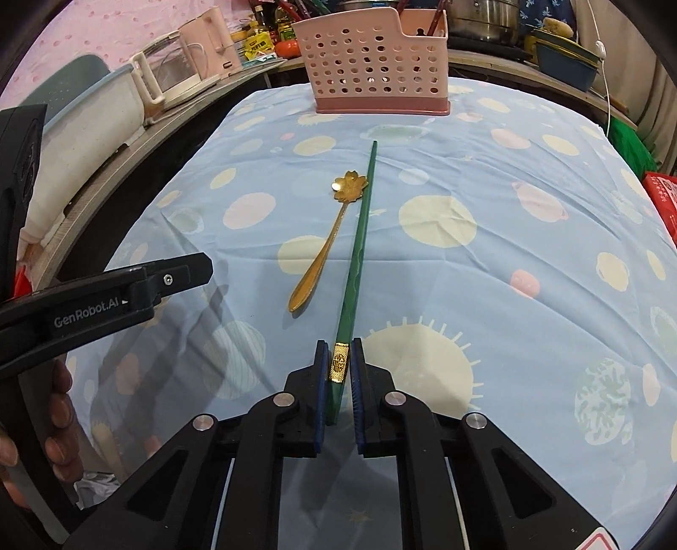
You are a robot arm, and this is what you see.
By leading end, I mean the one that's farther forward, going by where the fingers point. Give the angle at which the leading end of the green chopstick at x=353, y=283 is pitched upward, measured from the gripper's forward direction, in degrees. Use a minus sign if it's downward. 44
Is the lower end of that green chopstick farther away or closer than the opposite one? Closer
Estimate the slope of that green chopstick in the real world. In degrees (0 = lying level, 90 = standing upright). 1°
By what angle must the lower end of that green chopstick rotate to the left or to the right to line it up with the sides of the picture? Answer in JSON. {"turn": "right", "degrees": 9}
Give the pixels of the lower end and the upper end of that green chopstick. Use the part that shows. x=328, y=425 and x=375, y=141
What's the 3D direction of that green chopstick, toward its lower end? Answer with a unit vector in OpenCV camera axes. (-0.17, 0.82, -0.54)
